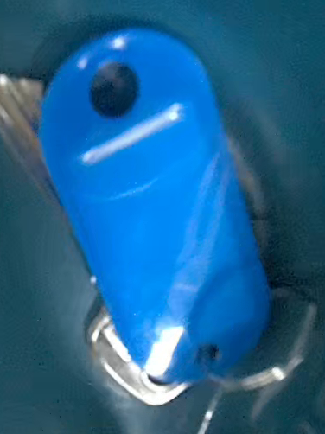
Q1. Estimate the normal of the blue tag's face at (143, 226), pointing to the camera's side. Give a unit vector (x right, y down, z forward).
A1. x=0.30, y=0.42, z=-0.86

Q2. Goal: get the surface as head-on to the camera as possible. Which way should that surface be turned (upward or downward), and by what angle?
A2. Turn it 27° upward.

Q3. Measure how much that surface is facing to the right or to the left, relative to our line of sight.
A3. 18° to the right.

